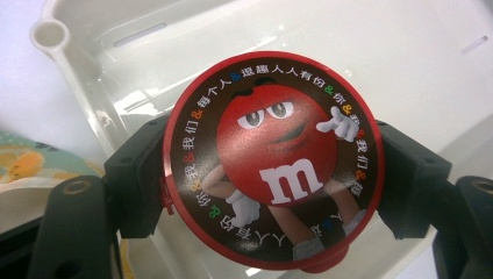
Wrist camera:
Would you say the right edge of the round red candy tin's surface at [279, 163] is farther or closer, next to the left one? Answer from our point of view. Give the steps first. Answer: Normal (right, down, forward): [0.08, -0.26, -0.96]
Result: farther
